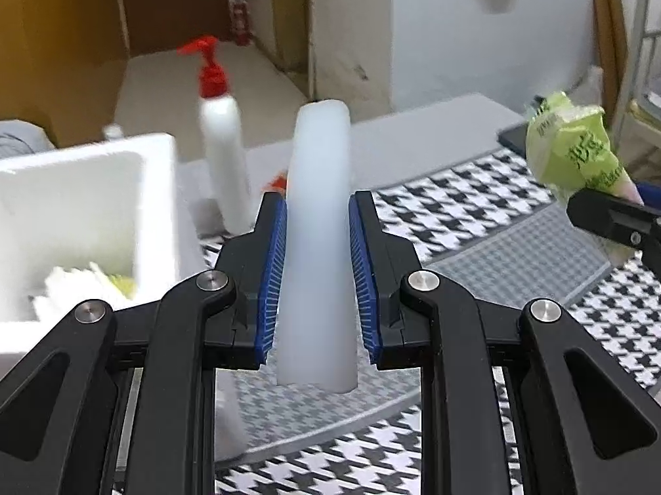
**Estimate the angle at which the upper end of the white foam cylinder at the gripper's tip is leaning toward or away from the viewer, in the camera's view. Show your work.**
Ends: upper (319, 100); lower (315, 392)
Axis, lower to upper (right, down, forward): x=0.00, y=-0.92, z=0.40
Result: Away by 27°

